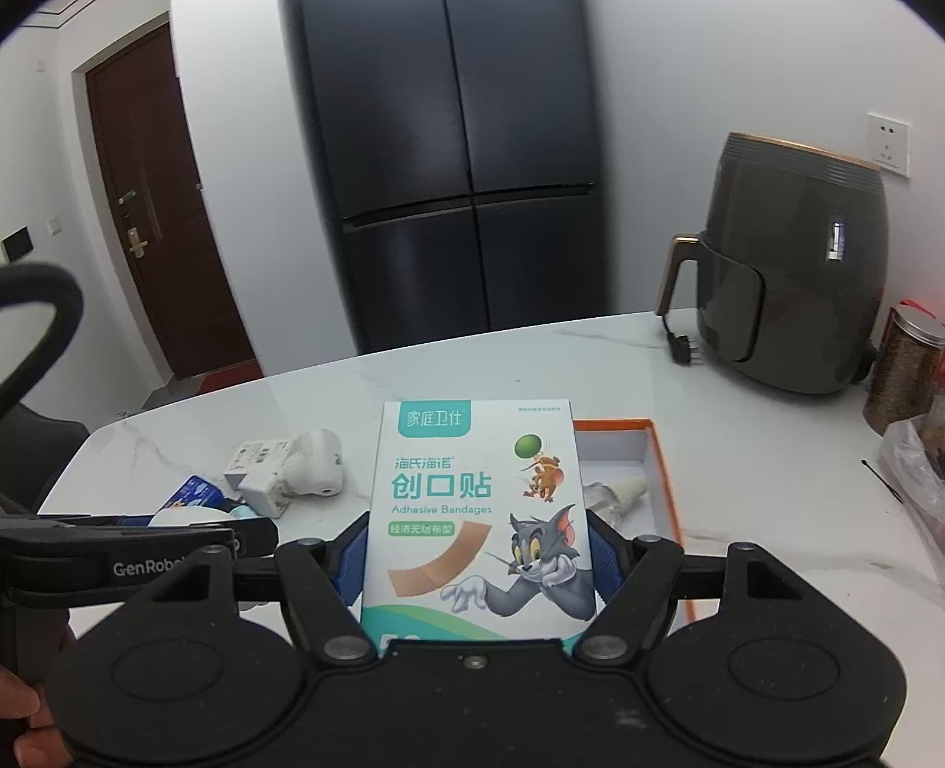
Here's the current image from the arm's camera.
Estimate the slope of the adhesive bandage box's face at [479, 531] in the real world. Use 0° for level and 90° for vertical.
17°
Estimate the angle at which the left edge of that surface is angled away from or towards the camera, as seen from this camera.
away from the camera by 1°
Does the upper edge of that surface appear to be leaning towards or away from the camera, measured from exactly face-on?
away from the camera
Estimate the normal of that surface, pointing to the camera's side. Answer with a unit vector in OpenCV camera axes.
[-0.03, -0.64, -0.76]
